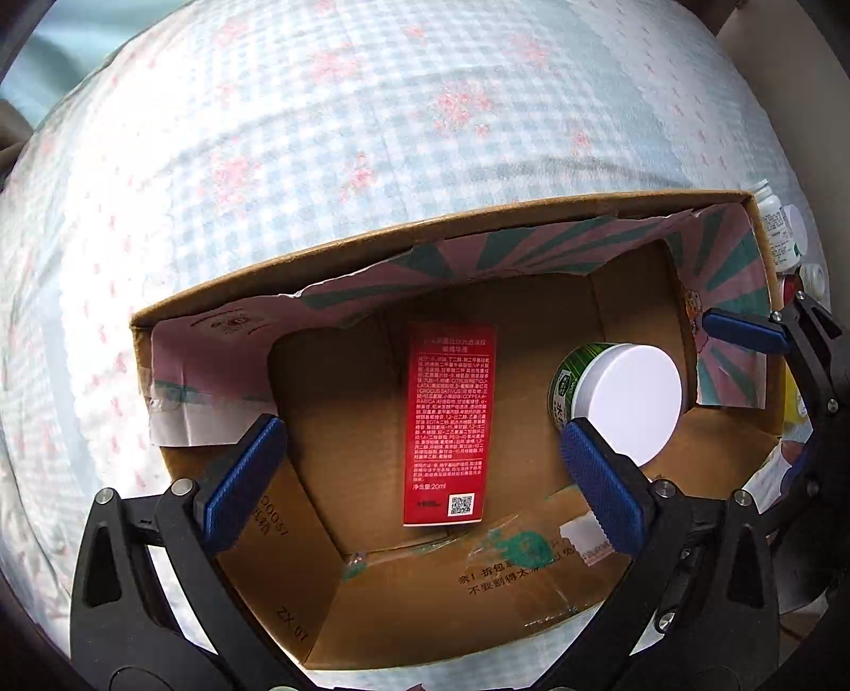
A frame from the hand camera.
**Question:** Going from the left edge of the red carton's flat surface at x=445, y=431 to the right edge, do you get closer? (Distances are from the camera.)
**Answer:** no

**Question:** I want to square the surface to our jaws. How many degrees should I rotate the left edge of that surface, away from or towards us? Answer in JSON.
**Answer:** {"turn": "away", "degrees": 7}

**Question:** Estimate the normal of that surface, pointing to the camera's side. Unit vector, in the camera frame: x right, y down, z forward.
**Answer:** (0.14, 0.01, -0.99)

